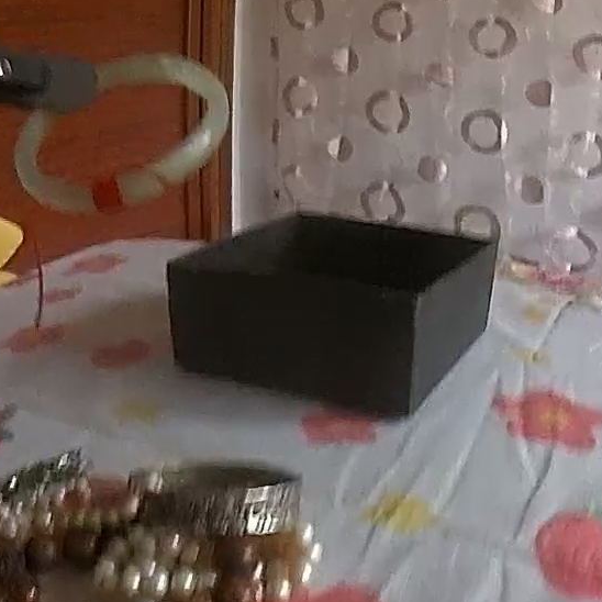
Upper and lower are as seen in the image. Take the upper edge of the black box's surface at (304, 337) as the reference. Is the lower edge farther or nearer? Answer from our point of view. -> farther
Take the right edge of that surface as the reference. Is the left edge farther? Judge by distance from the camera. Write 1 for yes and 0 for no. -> 1
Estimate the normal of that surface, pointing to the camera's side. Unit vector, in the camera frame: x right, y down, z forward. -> (-0.47, 0.30, -0.83)
